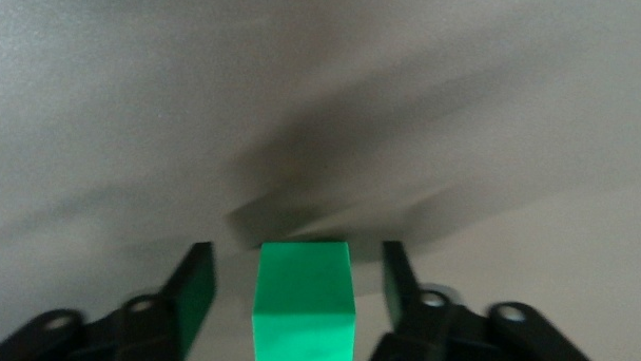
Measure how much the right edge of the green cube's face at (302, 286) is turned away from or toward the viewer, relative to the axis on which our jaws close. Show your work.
Normal (right, down, forward): (0.00, -0.79, -0.61)
Line between the fingertips: (1.00, -0.01, -0.01)
Result: 1° away
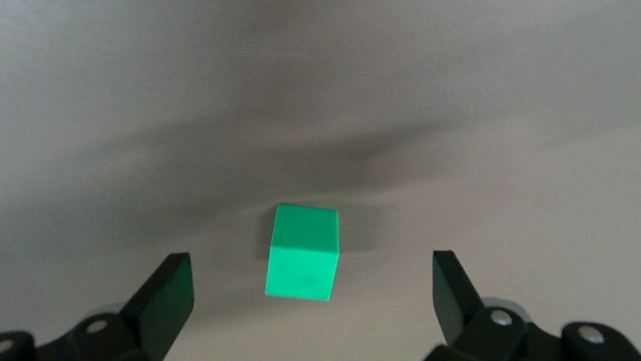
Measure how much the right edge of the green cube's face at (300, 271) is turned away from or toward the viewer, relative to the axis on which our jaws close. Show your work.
Normal (right, down, forward): (-0.02, 0.51, -0.86)
Line between the fingertips: (1.00, -0.01, -0.04)
Result: 1° away
